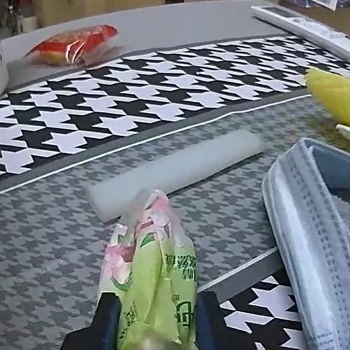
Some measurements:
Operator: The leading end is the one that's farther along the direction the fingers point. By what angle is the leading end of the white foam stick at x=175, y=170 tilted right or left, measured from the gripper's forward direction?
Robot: Right by 63°
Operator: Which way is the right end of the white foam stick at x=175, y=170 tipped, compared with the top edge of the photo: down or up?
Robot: Up
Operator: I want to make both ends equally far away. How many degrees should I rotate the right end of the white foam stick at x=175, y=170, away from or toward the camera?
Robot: Turn it toward the camera by 29°
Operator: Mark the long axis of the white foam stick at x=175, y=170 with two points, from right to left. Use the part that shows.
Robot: x=262, y=138 and x=89, y=204
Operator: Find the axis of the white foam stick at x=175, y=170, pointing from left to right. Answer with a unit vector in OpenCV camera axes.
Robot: x=0.83, y=-0.32, z=0.45
